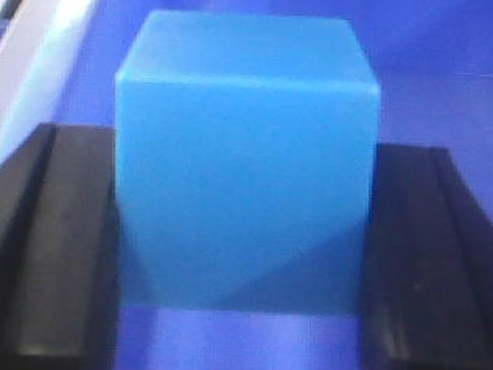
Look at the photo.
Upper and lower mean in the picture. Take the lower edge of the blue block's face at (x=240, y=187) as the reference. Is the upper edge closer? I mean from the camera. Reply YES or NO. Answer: YES
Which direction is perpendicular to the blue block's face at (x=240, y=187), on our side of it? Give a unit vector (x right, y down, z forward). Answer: x=-0.02, y=0.56, z=-0.83
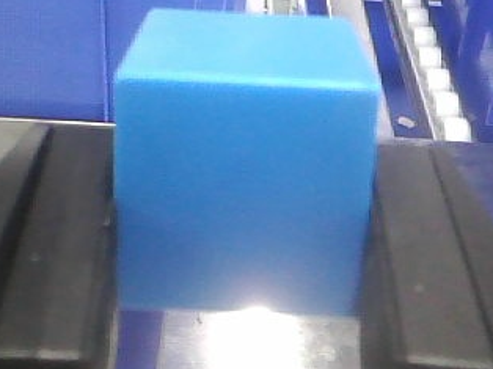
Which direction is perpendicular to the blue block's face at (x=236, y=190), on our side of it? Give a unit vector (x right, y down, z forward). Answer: x=0.00, y=0.66, z=-0.76
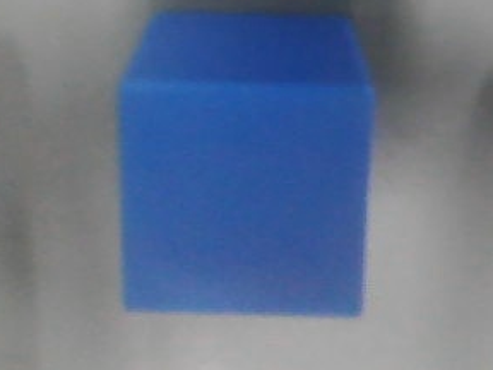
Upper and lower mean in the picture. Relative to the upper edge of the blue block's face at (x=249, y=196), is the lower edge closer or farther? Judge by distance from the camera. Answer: Farther.
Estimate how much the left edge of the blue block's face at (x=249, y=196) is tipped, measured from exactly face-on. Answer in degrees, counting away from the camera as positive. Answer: 0
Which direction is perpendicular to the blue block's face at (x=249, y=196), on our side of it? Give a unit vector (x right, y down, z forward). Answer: x=0.00, y=0.42, z=-0.91
